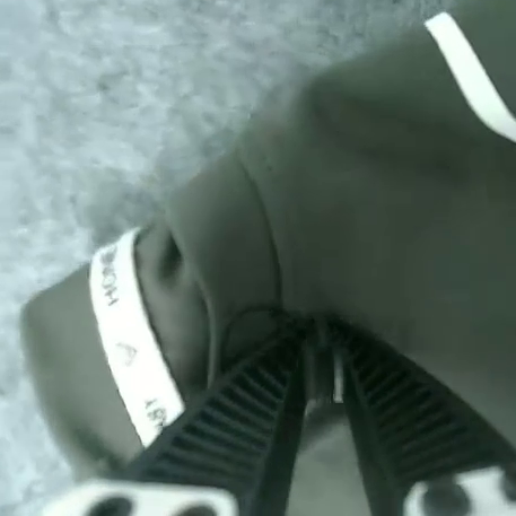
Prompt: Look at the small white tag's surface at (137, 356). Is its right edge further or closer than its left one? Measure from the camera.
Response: Closer

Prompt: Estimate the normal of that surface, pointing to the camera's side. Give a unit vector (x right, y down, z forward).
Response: [-0.36, 0.06, -0.93]

